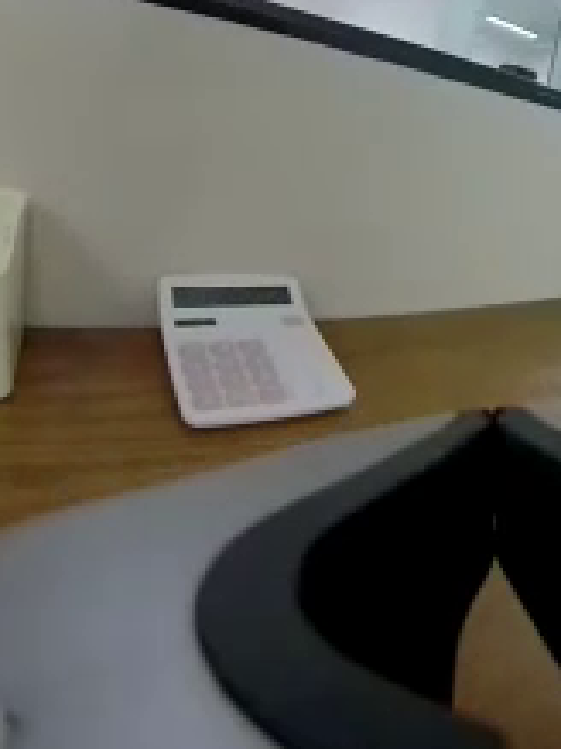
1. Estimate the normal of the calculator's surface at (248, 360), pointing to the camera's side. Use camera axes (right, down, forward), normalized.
[0.14, -0.73, -0.67]
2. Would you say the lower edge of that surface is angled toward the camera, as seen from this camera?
Yes.
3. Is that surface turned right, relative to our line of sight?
Yes.
